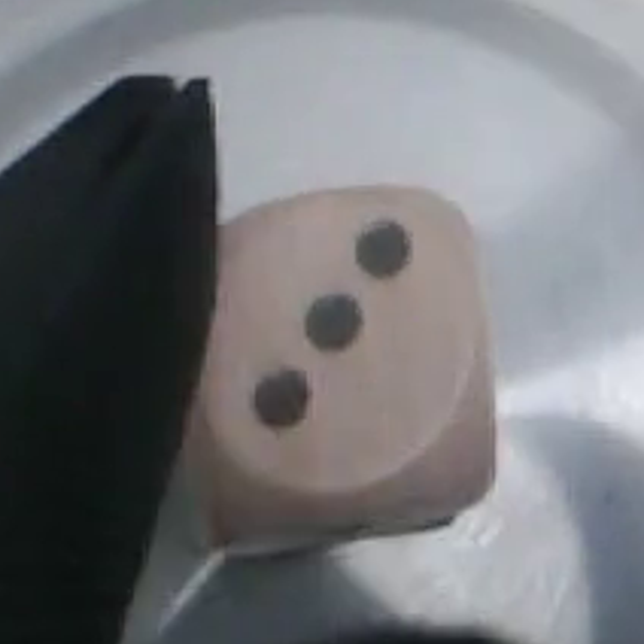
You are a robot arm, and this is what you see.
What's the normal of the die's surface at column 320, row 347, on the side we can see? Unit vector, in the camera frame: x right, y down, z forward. [0.05, -0.18, -0.98]
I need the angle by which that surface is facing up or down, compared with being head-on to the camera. Up by 10 deg.
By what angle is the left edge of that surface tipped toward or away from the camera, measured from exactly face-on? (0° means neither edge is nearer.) Toward by 3 deg.
